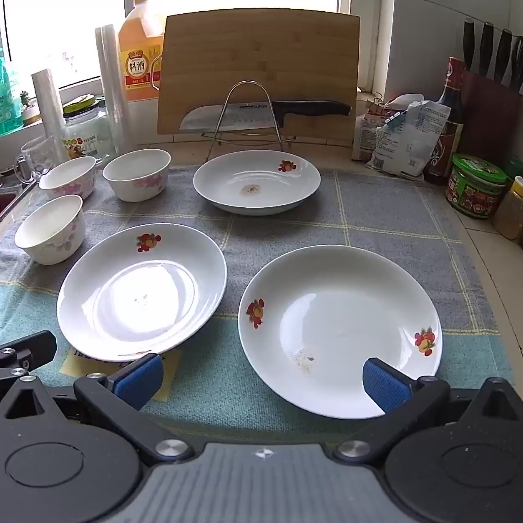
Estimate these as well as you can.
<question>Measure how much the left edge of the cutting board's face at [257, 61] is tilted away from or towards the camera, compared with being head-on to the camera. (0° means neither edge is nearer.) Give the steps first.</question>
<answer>Normal (right, down, forward): (-0.11, 0.34, -0.93)
Result: 7° away</answer>
